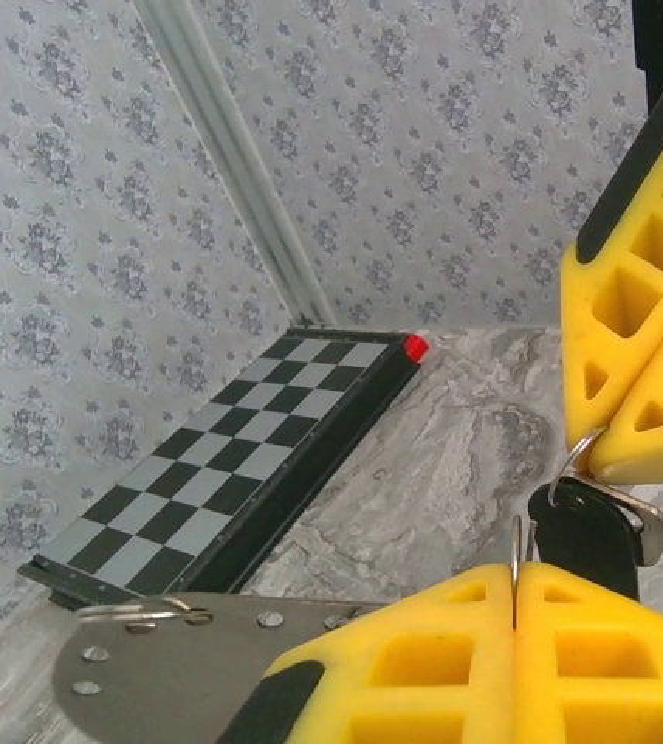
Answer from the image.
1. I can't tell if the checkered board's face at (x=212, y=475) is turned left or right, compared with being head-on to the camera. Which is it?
Left.
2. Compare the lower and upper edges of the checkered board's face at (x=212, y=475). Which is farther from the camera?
The upper edge.
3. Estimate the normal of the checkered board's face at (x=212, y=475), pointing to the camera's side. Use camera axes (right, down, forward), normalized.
x=-0.37, y=-0.79, z=-0.49
